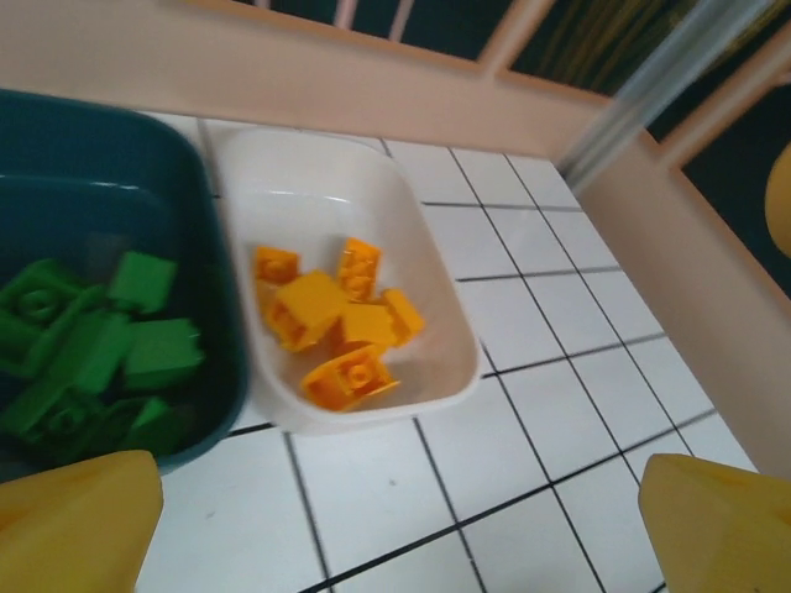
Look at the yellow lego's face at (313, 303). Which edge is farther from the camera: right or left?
The right edge.
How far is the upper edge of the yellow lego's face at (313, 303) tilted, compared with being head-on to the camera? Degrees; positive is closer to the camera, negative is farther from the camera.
-33
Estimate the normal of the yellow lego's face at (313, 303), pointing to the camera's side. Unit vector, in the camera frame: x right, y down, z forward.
x=0.43, y=-0.53, z=-0.73
